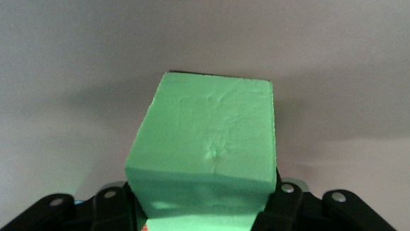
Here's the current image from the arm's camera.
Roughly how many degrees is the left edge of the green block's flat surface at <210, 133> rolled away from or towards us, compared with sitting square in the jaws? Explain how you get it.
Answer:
Normal (right, down, forward): x=-0.03, y=-0.66, z=-0.75
Line between the fingertips: x=1.00, y=-0.01, z=-0.08
Result: Towards us by 2°
